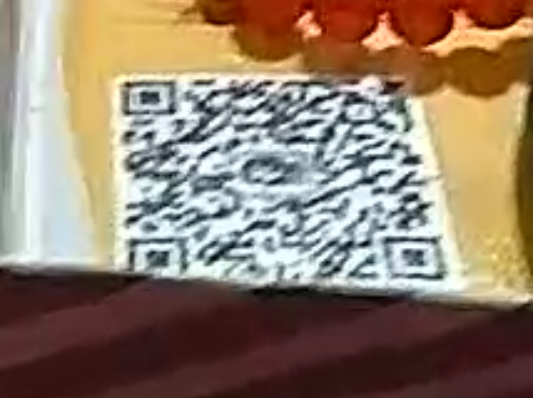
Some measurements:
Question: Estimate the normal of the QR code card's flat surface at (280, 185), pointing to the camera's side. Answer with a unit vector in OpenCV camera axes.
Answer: (0.07, -0.73, -0.68)

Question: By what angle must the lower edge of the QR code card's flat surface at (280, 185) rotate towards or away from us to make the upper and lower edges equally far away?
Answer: Turn it away from us by 48 deg.

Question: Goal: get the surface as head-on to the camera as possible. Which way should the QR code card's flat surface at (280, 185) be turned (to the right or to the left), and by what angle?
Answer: Turn it left by 6 deg.

